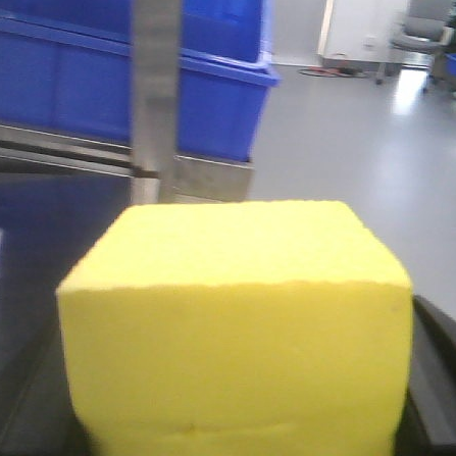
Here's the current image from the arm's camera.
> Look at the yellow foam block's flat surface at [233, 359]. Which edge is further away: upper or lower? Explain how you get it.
Normal (right, down, forward): (0.04, 0.36, -0.93)
Result: The lower edge
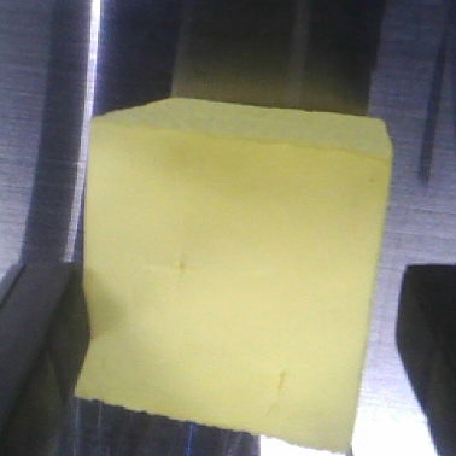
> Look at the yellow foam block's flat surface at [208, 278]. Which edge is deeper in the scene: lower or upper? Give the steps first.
Normal (right, down, forward): (-0.07, 0.25, -0.96)
Result: The lower edge
